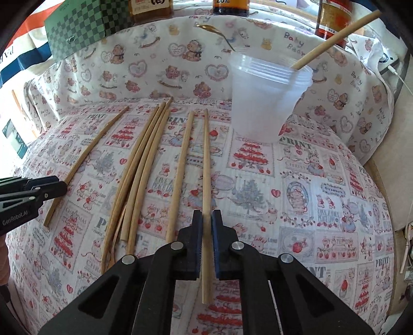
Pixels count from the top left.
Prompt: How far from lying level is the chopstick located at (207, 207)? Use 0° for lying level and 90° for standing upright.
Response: 0°

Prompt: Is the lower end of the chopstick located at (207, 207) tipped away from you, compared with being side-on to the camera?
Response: No

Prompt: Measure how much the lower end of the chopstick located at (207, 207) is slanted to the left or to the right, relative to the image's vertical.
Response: 0°

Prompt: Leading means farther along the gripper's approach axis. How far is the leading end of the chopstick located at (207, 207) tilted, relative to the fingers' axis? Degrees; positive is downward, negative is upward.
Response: -40

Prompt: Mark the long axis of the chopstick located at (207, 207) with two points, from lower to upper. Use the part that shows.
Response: (207, 303) and (206, 109)

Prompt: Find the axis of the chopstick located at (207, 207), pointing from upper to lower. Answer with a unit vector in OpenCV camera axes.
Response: (0.00, 0.80, -0.60)

